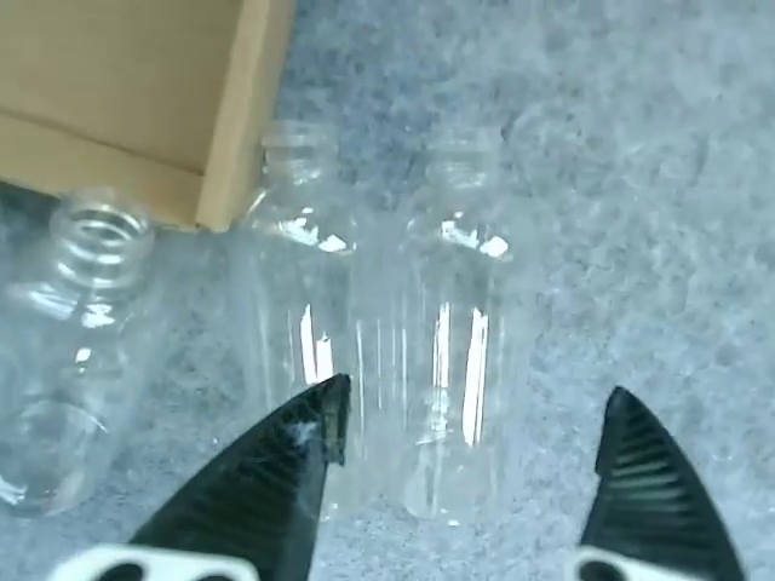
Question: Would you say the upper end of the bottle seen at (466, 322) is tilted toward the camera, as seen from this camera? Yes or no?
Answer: yes

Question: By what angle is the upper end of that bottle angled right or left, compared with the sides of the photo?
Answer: 2 deg right

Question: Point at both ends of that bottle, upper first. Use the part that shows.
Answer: (473, 127) and (460, 525)

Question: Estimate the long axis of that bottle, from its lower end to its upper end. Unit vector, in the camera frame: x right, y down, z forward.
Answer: [-0.02, -0.93, -0.37]

